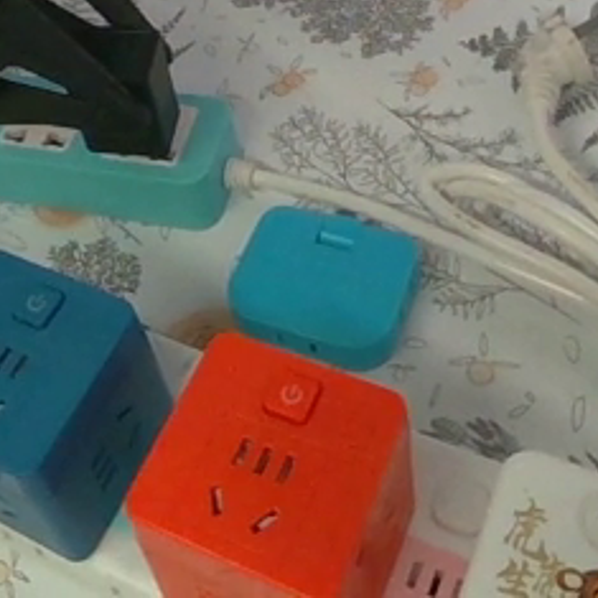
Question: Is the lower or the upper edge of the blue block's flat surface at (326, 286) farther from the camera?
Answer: the upper edge

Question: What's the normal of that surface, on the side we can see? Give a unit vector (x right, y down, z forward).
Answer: x=-0.11, y=-0.56, z=-0.82

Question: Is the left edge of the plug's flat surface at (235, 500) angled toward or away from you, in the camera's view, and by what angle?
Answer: 8° away from me

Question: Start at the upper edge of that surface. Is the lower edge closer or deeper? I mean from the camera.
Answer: closer

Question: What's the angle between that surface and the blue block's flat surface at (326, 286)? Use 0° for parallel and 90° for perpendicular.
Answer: 2°

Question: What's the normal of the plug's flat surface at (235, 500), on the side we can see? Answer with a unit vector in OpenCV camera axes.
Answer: x=-0.08, y=-0.55, z=-0.83

